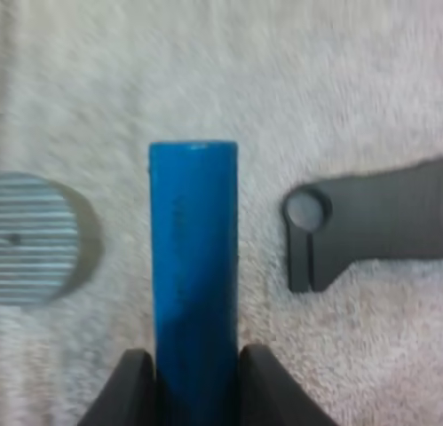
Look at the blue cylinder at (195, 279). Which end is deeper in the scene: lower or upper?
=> Lower.
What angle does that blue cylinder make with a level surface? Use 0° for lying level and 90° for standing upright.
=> 10°.
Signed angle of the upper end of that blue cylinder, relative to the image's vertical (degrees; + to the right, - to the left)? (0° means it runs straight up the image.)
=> 1
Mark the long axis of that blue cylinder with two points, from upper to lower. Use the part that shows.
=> (197, 141) and (193, 425)
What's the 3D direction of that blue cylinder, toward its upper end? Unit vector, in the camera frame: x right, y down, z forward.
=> (0.02, -0.99, -0.14)
